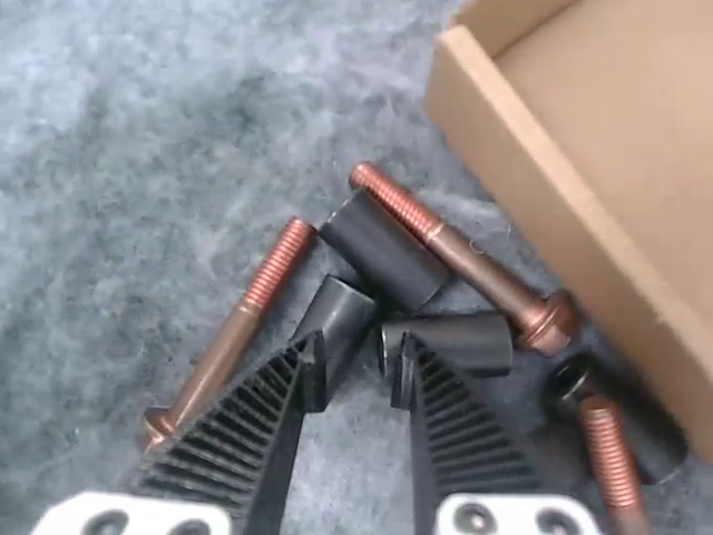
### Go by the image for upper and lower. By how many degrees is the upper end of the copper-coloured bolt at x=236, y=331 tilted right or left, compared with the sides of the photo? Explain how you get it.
Ends: upper x=306, y=223; lower x=156, y=454
Result: 33° right

